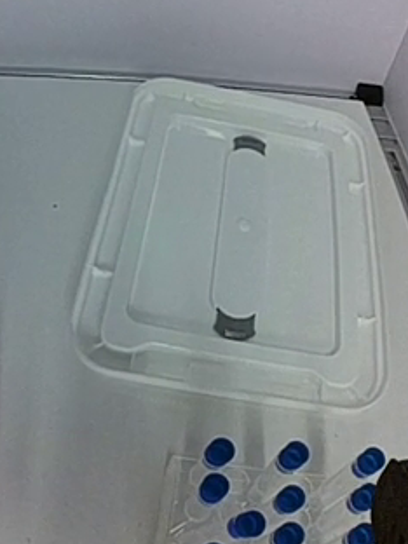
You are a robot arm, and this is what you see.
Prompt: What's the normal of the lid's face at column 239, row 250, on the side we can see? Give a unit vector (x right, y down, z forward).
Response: [0.17, -0.56, -0.81]

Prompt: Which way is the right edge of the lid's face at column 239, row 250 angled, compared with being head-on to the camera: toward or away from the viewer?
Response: away from the viewer

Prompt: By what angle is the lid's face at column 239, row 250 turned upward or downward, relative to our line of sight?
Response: upward by 37 degrees

